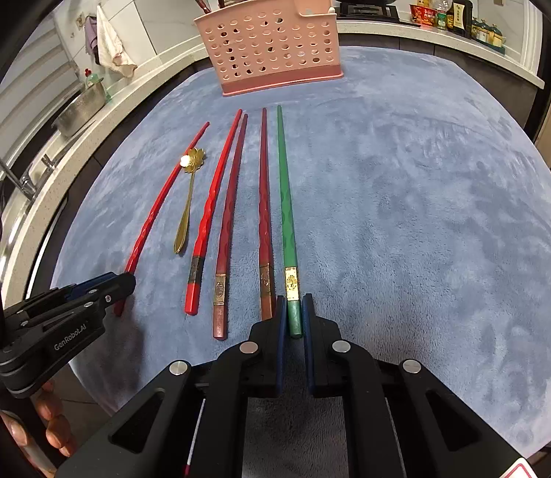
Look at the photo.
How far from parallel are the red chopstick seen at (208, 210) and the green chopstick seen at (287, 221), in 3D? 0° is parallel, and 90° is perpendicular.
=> 4°
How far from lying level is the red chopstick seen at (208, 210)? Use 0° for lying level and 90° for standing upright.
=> 0°
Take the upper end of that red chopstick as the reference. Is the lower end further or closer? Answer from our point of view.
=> closer
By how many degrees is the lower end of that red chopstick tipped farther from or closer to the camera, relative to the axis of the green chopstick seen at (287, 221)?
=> farther by 3°
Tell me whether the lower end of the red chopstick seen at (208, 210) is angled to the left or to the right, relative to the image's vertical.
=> left
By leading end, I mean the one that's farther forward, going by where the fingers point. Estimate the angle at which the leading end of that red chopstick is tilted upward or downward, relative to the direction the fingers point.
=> up by 47°
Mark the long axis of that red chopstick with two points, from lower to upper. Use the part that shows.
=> (189, 314) and (241, 109)
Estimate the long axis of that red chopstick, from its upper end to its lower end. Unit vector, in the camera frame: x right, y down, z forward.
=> [-0.04, 0.86, -0.50]
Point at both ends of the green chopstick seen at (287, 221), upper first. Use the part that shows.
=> (279, 105) and (296, 338)
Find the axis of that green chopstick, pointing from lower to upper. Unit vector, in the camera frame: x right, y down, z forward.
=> [-0.03, -0.85, 0.52]
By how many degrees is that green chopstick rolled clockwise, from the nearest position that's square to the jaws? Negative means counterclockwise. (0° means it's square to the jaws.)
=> -6
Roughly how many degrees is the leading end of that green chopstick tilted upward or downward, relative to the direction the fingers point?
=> up by 46°
